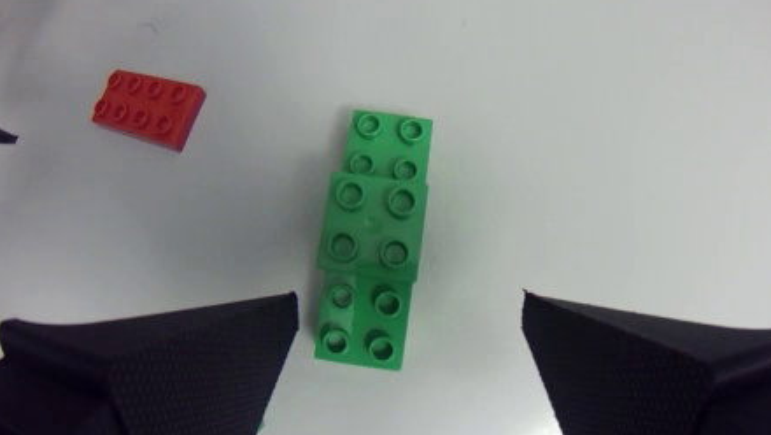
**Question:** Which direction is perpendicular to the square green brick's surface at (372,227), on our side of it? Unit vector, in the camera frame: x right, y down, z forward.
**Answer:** (-0.02, -0.17, -0.99)

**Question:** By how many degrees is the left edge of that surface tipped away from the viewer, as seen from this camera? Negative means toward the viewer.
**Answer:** 3

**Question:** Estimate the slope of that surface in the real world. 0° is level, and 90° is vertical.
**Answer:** 1°

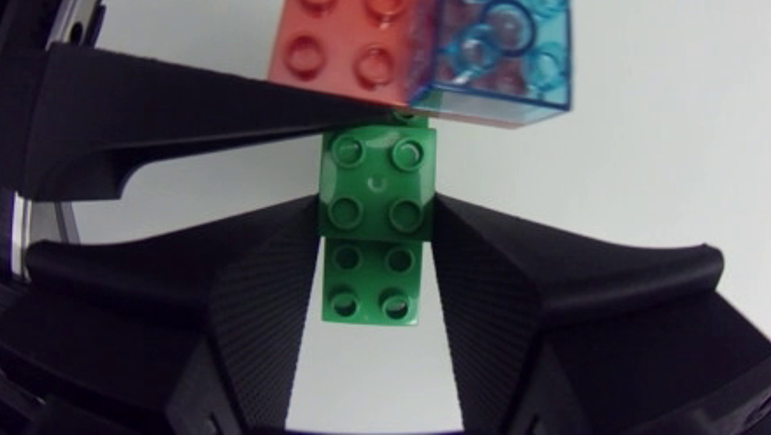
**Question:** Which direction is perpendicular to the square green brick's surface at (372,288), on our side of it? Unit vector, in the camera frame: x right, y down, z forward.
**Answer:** (0.02, 0.22, -0.98)

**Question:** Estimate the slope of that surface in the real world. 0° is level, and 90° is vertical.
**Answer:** 23°

